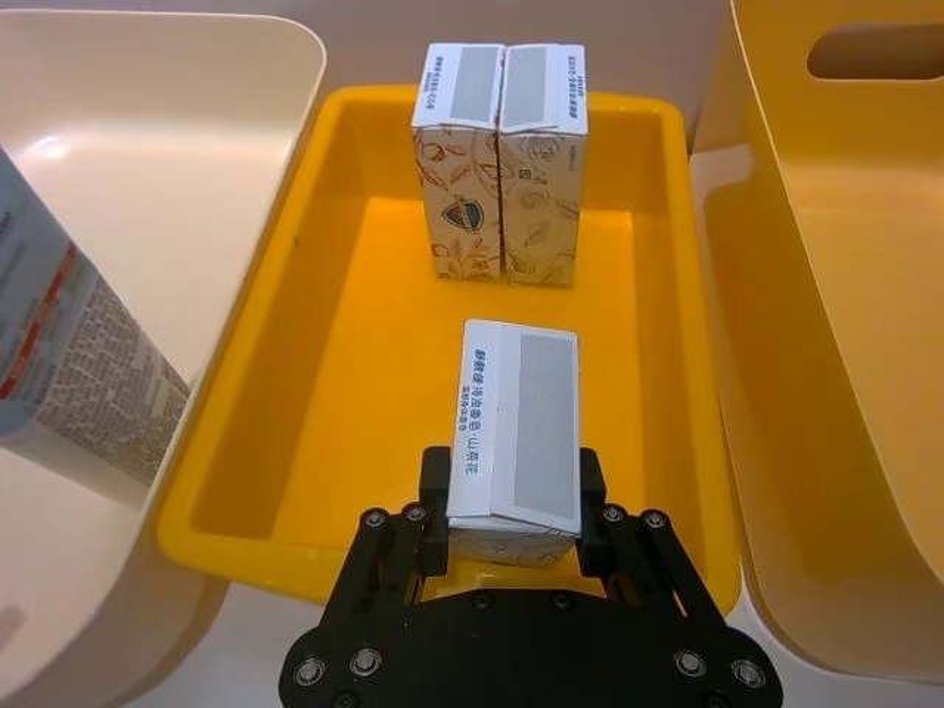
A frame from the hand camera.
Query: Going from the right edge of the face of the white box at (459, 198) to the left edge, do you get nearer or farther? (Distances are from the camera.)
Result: Farther.
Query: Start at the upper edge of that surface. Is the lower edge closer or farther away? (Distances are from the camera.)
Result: Farther away.
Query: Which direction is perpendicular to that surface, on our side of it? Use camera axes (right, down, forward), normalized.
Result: [-0.12, 0.85, -0.52]
